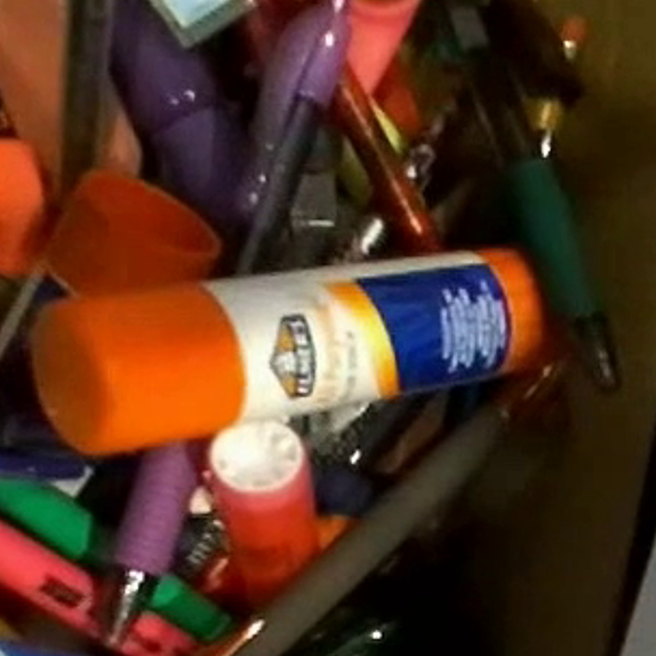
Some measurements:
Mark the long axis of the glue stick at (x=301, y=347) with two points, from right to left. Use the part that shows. (x=541, y=305) and (x=38, y=392)
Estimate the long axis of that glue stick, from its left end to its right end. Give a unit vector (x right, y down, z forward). (0.85, -0.17, 0.51)
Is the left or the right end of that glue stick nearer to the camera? left
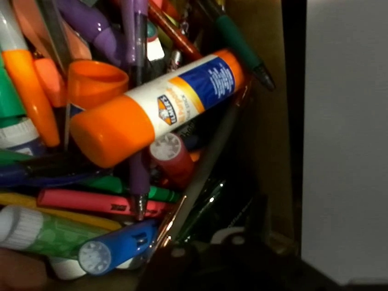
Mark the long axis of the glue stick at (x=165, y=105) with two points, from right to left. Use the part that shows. (x=240, y=64) and (x=81, y=150)
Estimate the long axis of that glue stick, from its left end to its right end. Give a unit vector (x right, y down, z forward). (0.72, -0.51, 0.46)
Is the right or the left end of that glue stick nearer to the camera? left
